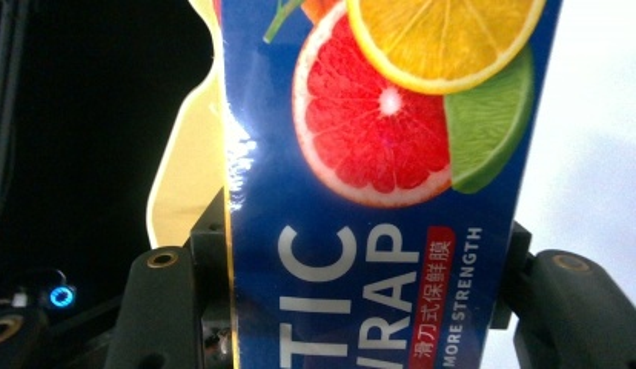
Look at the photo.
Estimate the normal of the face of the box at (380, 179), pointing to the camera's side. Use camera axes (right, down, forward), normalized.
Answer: x=0.00, y=0.30, z=-0.95
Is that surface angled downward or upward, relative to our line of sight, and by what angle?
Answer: 17 degrees downward
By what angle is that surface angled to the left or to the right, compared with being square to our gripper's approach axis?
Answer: 2 degrees to the left
